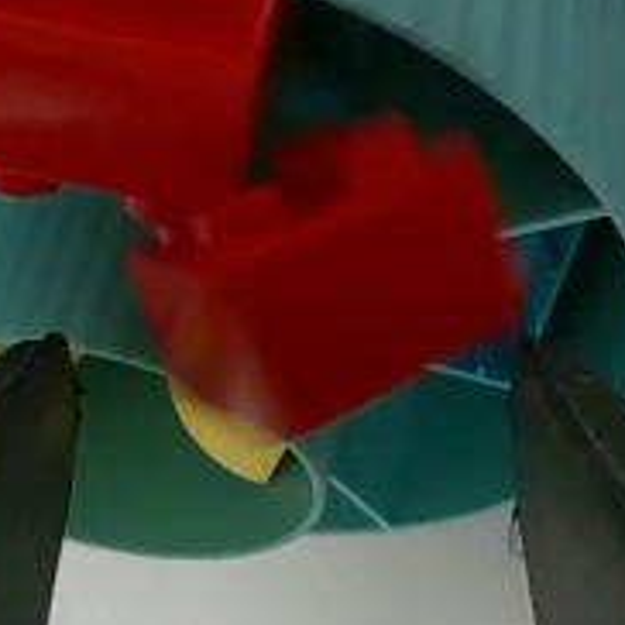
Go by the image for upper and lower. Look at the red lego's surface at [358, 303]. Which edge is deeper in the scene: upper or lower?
The lower edge.
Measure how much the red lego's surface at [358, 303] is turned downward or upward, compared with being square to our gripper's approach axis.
20 degrees upward.
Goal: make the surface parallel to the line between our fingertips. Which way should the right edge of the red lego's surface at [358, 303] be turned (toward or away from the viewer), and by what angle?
Turn it 16 degrees toward the viewer.
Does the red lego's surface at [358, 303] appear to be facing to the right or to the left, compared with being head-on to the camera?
To the right.
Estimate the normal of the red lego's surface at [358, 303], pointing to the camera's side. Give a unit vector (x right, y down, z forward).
x=0.27, y=0.53, z=-0.80
